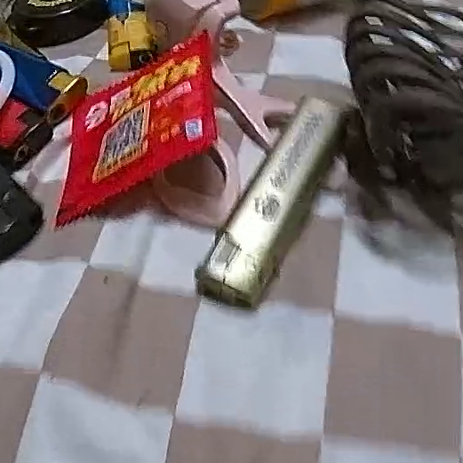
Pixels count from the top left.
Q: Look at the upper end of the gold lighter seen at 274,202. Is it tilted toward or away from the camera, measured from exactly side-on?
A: Away from the camera
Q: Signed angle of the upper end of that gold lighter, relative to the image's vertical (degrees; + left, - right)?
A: -28
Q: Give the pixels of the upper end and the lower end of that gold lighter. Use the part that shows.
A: 329,101 and 221,304
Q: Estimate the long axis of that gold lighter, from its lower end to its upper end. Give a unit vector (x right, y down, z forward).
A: x=0.41, y=-0.75, z=0.52
